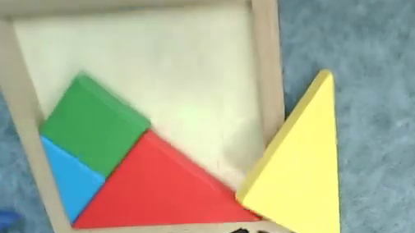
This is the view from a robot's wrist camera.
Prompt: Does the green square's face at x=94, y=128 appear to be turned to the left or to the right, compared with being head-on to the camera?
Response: to the left

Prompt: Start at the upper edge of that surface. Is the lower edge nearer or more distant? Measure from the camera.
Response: more distant

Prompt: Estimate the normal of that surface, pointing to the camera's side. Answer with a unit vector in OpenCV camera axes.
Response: (-0.22, 0.22, -0.95)

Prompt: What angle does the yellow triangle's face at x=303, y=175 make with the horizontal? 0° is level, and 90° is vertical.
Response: 22°

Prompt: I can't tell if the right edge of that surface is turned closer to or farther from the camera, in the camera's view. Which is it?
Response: farther from the camera

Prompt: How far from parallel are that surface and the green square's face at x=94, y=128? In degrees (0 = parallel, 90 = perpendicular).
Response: 23°

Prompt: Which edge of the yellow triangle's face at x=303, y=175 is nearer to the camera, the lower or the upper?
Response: the upper edge

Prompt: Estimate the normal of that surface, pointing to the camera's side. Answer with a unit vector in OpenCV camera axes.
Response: (0.18, 0.21, -0.96)

